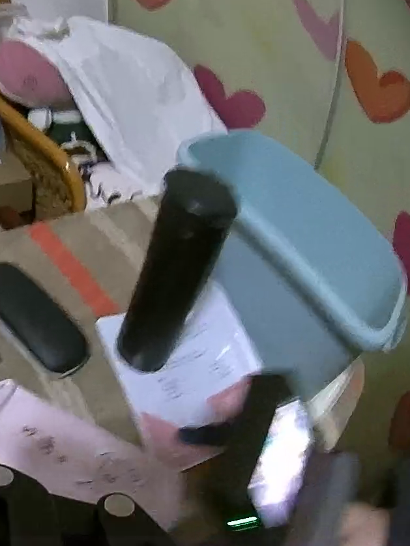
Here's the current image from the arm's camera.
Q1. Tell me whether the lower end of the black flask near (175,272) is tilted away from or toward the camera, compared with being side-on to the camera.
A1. Away from the camera.

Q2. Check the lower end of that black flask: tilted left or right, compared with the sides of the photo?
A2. Left.

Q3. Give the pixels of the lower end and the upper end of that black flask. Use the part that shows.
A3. (132,367) and (206,173)

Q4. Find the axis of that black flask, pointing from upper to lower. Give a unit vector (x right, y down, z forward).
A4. [-0.36, 0.72, 0.59]

